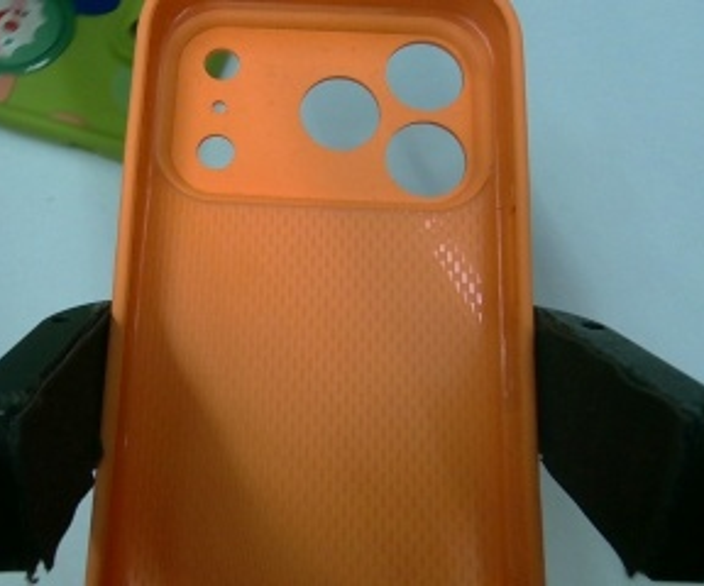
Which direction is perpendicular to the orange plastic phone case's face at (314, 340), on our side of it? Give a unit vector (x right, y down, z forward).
(0.14, -0.16, -0.98)
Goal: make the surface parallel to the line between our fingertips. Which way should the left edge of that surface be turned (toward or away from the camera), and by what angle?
turn it 2 degrees toward the camera
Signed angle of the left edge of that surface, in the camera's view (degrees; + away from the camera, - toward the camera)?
-4
